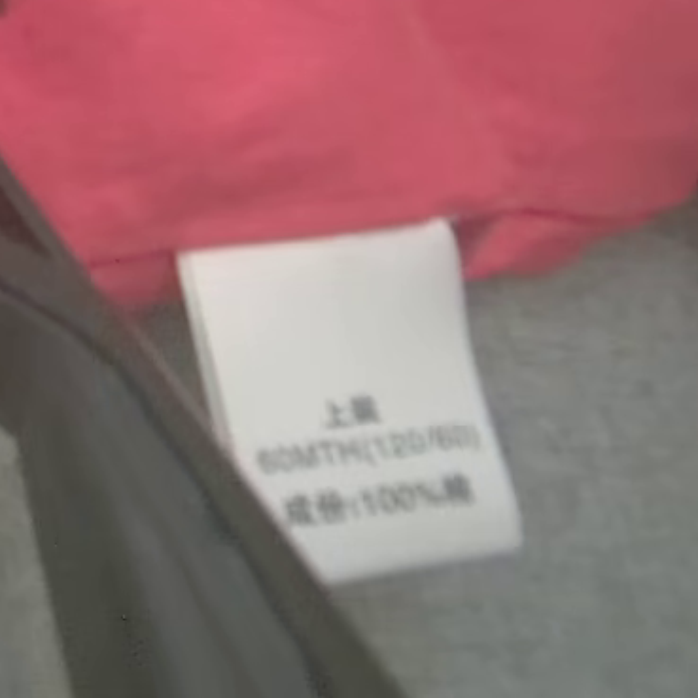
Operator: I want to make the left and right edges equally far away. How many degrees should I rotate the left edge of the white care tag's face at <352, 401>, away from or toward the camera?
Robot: Turn it 29° away from the camera.
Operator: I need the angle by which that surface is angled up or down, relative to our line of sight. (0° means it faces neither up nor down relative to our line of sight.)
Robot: 10° up.
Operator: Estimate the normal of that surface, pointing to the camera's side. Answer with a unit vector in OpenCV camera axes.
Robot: [0.48, -0.20, -0.86]
